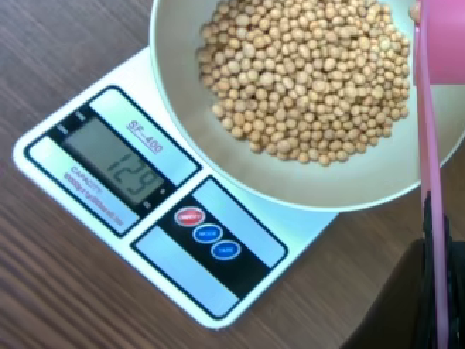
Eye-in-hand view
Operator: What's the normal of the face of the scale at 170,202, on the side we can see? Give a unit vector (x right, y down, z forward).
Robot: (-0.08, 0.10, -0.99)
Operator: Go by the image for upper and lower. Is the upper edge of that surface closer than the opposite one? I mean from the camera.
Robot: Yes.
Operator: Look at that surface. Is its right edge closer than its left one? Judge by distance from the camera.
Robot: Yes.
